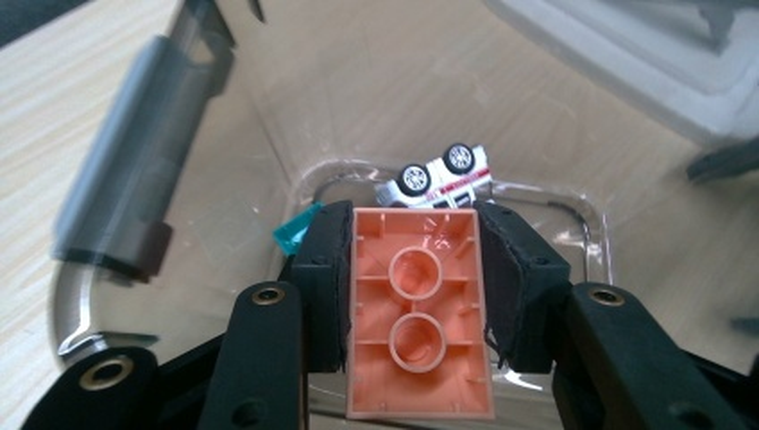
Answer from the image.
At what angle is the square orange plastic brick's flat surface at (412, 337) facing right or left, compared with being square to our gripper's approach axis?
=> 7 deg right
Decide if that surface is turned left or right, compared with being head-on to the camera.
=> right
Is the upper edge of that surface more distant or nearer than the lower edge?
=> more distant
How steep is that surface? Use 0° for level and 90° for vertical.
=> 5 deg
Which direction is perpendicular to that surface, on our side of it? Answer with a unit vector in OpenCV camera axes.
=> [0.09, -0.43, -0.90]
